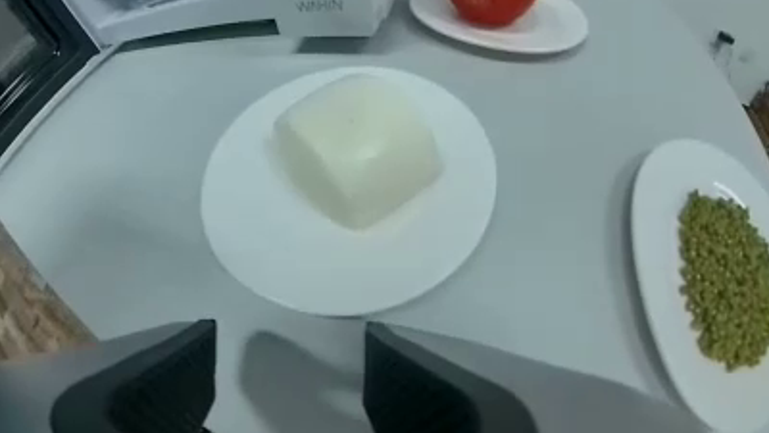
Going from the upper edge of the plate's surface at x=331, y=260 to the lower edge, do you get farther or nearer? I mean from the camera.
Nearer.
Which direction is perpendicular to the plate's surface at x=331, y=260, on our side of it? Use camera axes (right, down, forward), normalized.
x=0.03, y=-0.39, z=-0.92
